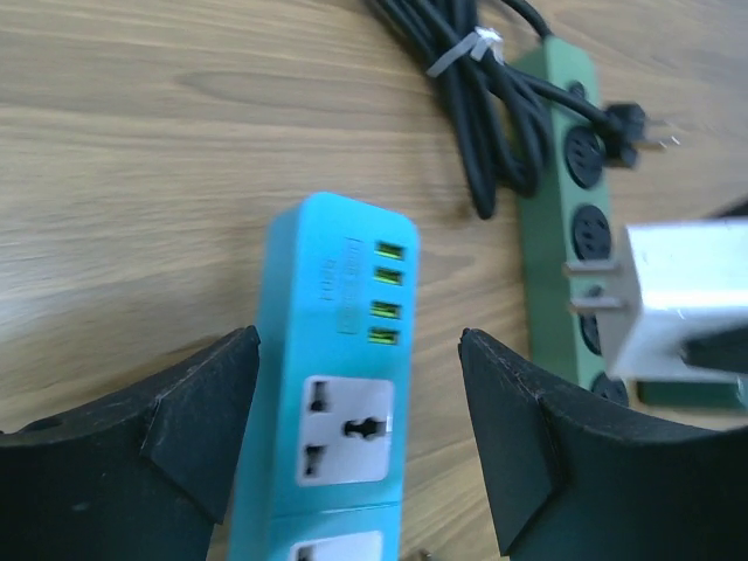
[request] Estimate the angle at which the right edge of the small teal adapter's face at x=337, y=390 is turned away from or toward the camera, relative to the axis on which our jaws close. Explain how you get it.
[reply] Normal (right, down, forward): [0.54, -0.11, -0.83]
Line between the fingertips: [1.00, -0.01, -0.01]
Result: away from the camera by 34°
